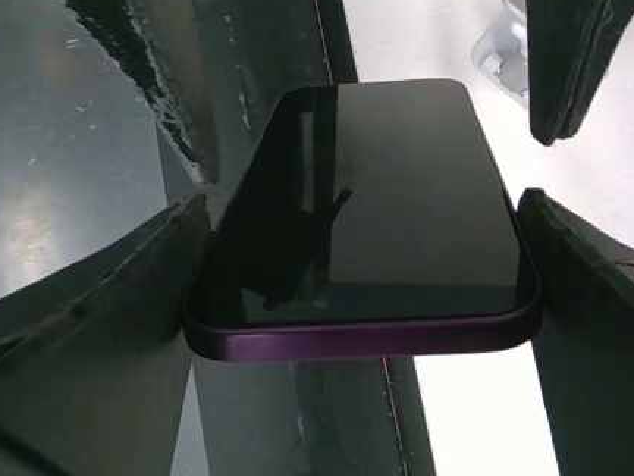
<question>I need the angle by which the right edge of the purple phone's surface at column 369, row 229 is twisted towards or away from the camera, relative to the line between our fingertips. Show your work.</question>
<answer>Normal (right, down, forward): x=-0.09, y=-0.82, z=-0.57
Line between the fingertips: x=1.00, y=0.00, z=-0.09
Result: 3 degrees towards the camera</answer>
